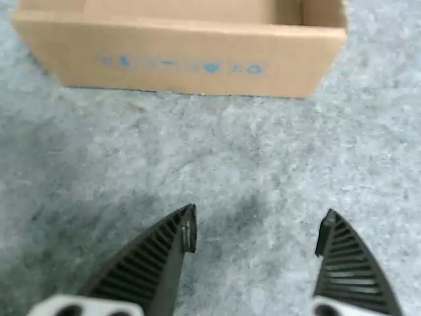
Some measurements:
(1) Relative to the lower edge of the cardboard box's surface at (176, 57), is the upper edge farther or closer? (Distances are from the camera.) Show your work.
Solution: Normal (right, down, forward): x=-0.06, y=0.93, z=-0.36
Result: closer
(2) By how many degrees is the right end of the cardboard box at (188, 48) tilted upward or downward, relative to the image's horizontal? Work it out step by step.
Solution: Ends: right (345, 46); left (16, 49)
Result: 0 degrees
